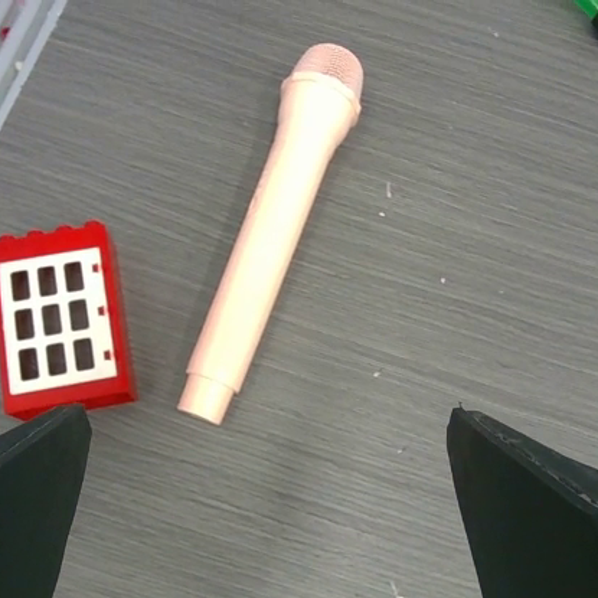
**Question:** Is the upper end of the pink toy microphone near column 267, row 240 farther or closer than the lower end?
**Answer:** farther

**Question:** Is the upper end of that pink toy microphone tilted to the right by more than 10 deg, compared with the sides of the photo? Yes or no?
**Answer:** yes

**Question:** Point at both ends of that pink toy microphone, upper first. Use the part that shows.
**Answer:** column 343, row 48 and column 197, row 417

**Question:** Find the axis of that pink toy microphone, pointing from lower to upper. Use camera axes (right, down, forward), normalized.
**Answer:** x=0.34, y=-0.90, z=0.26

